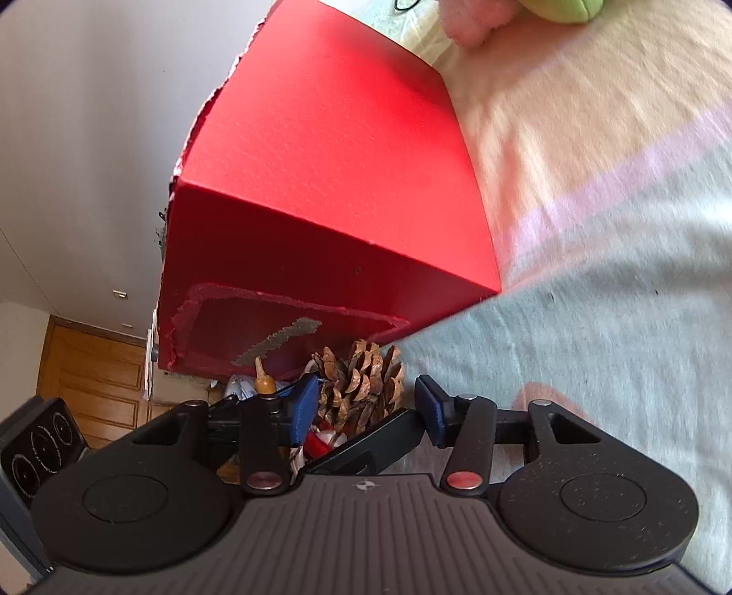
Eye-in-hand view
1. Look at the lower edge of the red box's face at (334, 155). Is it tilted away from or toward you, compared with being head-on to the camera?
toward
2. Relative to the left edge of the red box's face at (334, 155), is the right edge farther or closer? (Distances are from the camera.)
farther
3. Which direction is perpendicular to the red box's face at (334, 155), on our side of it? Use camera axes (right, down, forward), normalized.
x=0.55, y=-0.34, z=-0.76
